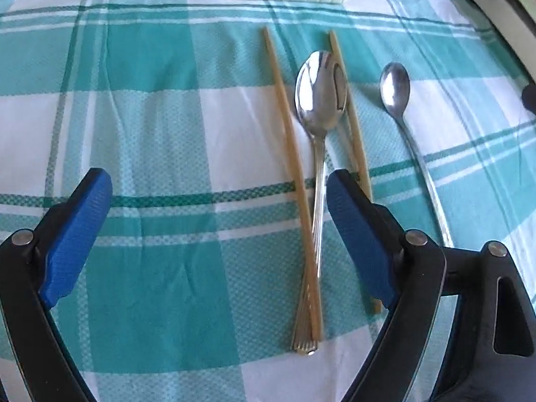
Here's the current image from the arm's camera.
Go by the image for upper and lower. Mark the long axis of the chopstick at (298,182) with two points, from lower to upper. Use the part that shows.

(319,337) and (266,27)

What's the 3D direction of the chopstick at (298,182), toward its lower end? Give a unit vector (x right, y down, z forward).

(0.12, 0.95, -0.29)

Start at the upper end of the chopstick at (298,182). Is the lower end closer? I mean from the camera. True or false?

True

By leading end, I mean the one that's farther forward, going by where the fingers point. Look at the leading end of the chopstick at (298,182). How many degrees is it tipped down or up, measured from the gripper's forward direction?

36° up

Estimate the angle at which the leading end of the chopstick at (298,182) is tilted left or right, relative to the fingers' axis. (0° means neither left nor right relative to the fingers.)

3° left

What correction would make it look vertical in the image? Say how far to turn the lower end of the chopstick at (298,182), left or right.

Turn it 10° left

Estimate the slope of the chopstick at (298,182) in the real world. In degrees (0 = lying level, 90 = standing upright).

0°

